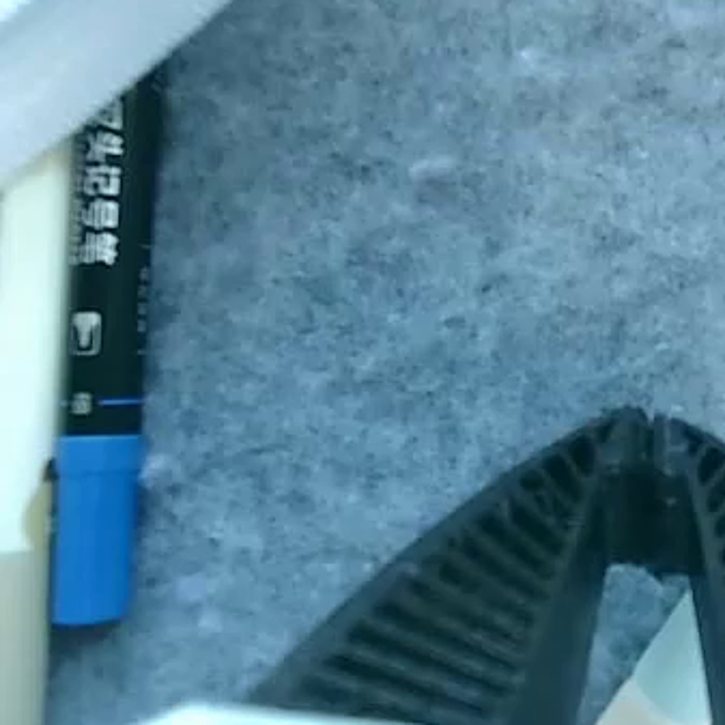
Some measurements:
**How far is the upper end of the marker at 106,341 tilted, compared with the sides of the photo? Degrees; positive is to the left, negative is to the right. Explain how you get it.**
Ends: upper 123,71; lower 91,624
Result: -3

